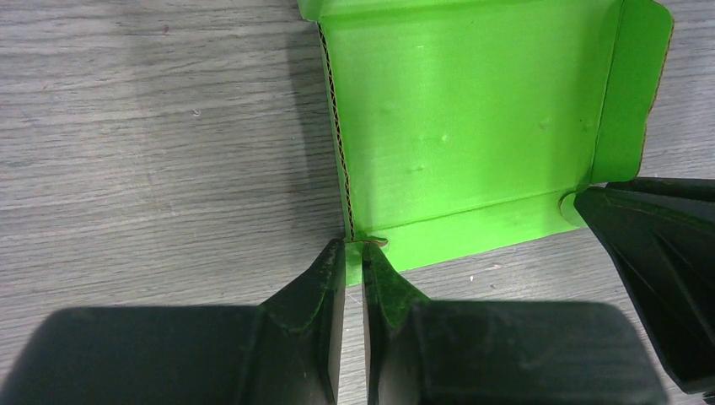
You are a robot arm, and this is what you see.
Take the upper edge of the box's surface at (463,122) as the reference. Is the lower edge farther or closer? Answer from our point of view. farther
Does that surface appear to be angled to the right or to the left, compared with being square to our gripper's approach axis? right
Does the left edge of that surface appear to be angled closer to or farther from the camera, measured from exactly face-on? closer
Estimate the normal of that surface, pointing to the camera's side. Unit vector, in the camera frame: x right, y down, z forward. [0.22, 0.38, -0.90]
